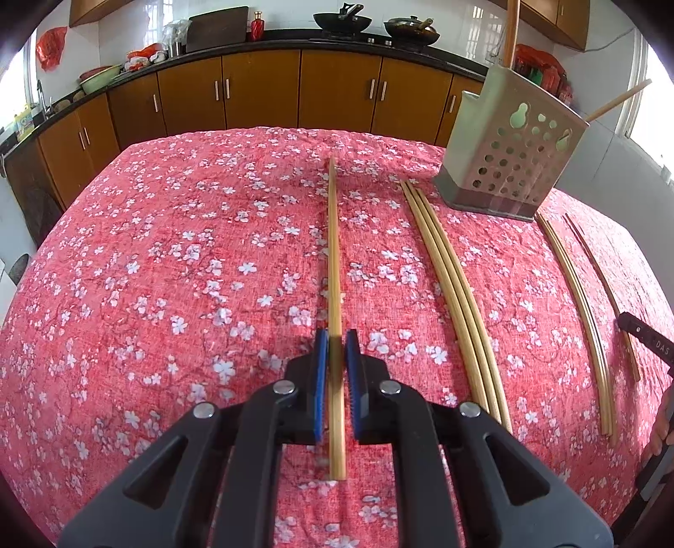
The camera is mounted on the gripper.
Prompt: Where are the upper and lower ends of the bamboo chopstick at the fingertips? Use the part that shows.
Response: <331, 156> and <338, 480>

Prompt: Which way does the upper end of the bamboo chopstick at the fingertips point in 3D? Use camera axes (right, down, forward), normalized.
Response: [-0.02, -0.77, 0.64]

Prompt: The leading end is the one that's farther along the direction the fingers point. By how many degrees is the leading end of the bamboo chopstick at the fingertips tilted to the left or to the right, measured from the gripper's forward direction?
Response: 1 deg left

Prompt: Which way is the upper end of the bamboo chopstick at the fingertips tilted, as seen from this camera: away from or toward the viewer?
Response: away

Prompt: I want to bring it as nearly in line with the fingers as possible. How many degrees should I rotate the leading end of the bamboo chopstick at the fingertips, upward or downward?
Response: turn it 35 deg down

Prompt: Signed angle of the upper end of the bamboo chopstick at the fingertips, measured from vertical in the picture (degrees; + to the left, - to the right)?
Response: 1

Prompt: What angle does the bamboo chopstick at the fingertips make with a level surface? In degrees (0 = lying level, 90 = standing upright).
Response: 1 deg

